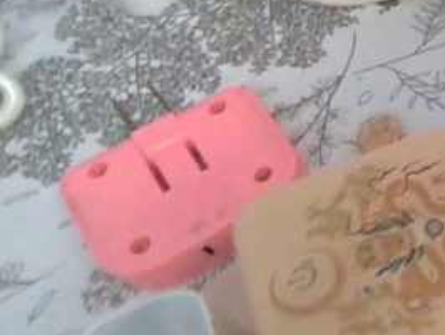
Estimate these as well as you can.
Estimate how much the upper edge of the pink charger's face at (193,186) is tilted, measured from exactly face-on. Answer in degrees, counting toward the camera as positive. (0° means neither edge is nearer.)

-31

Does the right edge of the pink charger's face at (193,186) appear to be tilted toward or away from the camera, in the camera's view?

Toward

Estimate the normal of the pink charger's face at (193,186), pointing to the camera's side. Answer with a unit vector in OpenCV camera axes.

(-0.41, -0.48, -0.78)

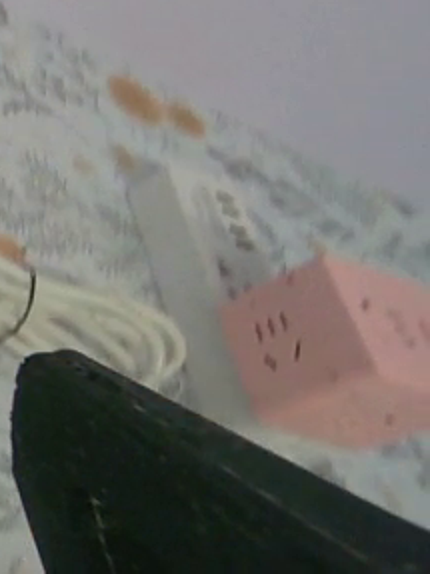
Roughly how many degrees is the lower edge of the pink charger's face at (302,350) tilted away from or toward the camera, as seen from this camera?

Toward by 12°

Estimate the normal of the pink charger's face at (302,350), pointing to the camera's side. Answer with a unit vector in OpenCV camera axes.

(-0.68, -0.19, -0.71)

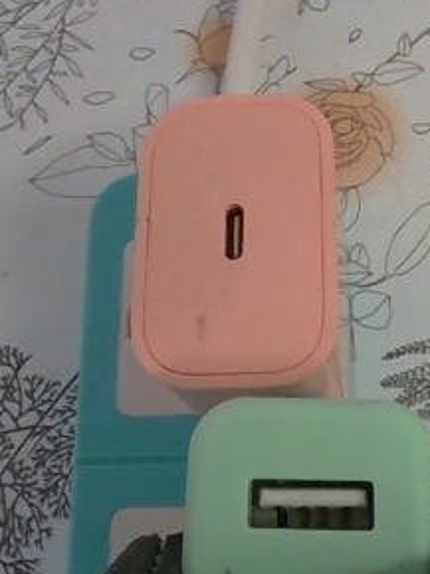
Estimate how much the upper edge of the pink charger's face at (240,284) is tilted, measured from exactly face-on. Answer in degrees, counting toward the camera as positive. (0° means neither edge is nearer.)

-18

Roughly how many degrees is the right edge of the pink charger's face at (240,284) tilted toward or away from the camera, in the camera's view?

Toward by 8°

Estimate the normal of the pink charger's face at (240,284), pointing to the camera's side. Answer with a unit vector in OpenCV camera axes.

(-0.16, -0.30, -0.94)

